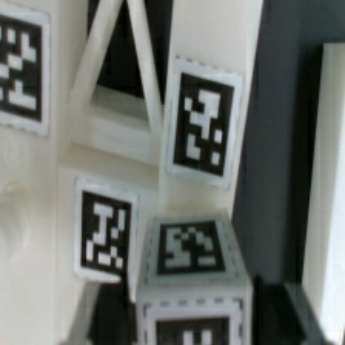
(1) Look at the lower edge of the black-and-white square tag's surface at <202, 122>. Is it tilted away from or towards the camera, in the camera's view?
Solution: away from the camera
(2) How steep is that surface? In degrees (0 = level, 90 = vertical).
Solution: 1 deg
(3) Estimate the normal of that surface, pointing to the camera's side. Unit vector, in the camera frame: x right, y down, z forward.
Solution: x=-0.04, y=0.32, z=-0.95
